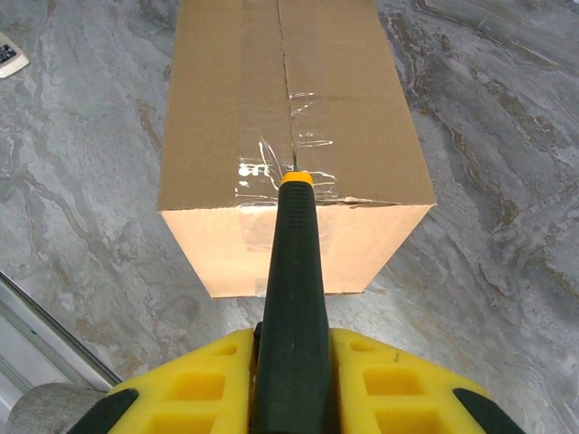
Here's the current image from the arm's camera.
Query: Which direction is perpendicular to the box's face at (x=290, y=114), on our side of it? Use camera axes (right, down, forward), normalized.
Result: [0.06, -0.41, -0.91]
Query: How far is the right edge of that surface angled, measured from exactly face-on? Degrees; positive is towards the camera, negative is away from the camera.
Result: -5
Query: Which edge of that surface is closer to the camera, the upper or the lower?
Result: Lower
